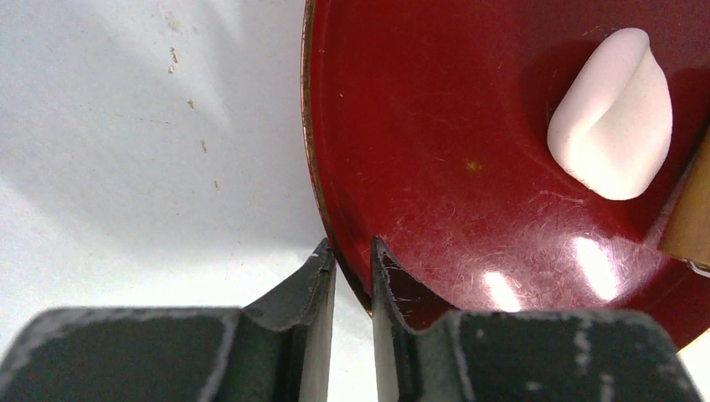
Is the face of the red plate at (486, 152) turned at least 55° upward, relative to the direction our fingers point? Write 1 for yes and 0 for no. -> 0
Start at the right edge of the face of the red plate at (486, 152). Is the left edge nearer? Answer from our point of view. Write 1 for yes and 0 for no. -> 1
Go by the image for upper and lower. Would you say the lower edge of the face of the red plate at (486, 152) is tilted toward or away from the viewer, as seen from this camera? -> away from the viewer
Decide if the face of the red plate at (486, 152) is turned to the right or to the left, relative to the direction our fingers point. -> to the right
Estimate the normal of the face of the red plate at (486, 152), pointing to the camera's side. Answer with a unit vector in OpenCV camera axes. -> x=0.29, y=0.25, z=-0.92
